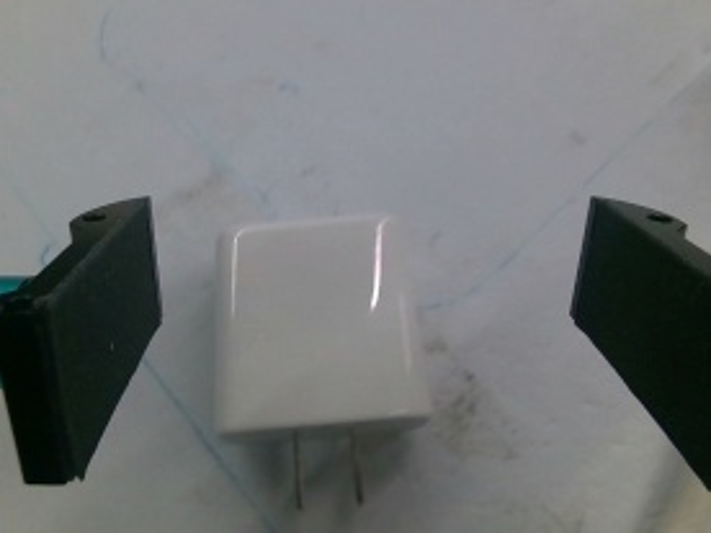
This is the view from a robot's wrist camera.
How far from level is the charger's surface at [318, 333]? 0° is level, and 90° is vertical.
1 degree
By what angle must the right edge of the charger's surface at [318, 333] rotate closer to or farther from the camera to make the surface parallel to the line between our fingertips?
turn it 2 degrees farther from the camera
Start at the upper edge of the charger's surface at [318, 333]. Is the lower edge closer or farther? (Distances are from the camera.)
closer
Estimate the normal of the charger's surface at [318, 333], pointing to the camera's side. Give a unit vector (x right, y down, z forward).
x=0.02, y=-0.41, z=-0.91
